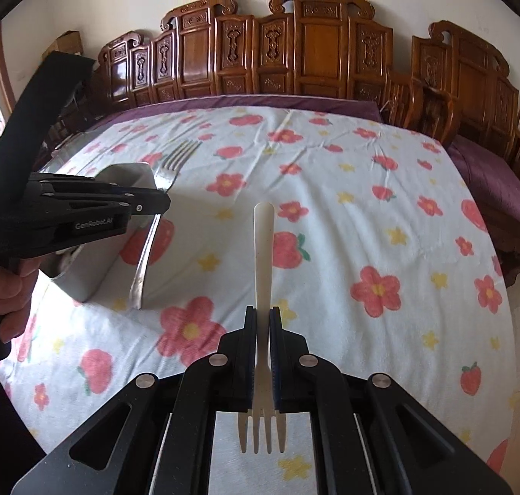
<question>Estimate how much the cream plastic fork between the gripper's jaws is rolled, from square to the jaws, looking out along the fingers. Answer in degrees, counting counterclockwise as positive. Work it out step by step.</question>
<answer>Ends: upper (264, 202); lower (261, 453)
Axis, lower to upper (right, down, forward): x=0.02, y=-0.90, z=0.43
Fingers: x=0.01, y=-0.22, z=0.98
Result: -1</answer>
